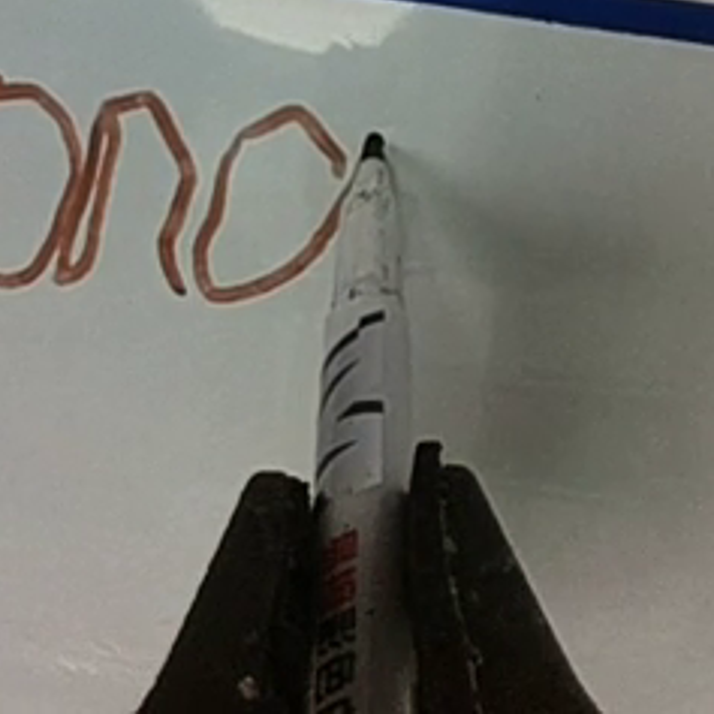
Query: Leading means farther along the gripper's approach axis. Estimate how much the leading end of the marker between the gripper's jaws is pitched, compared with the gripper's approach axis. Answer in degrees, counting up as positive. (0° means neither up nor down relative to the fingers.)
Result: -6
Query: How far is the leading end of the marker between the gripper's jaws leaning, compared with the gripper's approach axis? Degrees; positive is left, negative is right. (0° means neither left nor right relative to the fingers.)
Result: -2
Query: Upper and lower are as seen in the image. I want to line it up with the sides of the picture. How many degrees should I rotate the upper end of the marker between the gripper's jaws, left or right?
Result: Turn it 1° left.
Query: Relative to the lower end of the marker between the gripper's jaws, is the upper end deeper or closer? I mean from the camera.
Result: Deeper.
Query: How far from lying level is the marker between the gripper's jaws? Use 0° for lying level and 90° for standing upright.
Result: 22°.
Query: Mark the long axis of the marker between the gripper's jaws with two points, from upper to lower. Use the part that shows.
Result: [371, 133] and [357, 713]
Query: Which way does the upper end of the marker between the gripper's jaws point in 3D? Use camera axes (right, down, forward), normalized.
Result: (0.02, -0.65, 0.76)
